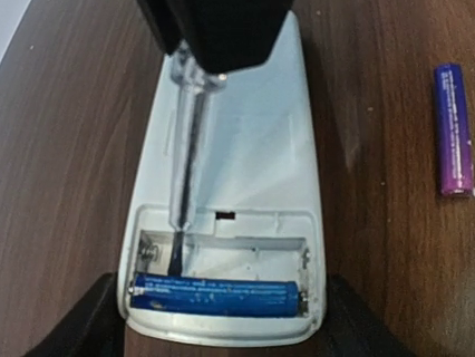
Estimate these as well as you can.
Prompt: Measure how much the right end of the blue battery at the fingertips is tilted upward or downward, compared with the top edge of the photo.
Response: downward by 3°

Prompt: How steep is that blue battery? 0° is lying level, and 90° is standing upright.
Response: 36°

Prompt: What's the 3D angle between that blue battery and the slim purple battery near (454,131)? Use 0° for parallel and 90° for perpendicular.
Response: 83°

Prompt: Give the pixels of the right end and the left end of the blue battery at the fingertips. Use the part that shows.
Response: (299,300) and (131,290)

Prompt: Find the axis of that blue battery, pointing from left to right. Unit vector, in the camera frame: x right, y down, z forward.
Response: x=1.00, y=0.04, z=0.02

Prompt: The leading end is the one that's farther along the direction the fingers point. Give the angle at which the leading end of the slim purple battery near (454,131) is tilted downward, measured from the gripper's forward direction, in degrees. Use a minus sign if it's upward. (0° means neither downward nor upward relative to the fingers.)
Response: -39

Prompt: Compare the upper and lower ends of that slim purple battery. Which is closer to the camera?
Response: the lower end

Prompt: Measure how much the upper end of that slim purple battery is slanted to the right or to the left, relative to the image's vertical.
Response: to the left by 5°

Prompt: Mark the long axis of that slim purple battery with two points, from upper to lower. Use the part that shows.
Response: (445,63) and (457,199)

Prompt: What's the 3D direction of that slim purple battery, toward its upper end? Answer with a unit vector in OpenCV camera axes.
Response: x=0.16, y=-0.95, z=0.26

